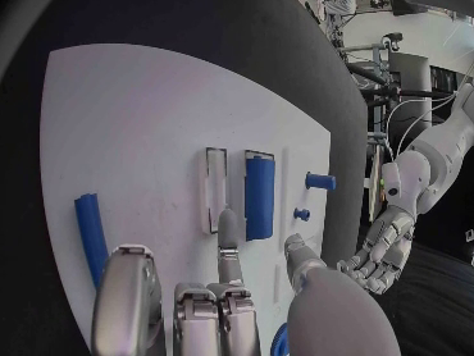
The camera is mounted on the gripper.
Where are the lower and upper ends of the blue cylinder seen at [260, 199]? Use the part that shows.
[259, 240] and [260, 156]

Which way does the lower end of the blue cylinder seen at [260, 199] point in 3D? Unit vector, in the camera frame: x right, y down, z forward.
[0.01, 1.00, 0.04]

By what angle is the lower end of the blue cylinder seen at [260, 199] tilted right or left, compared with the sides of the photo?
1 degree left

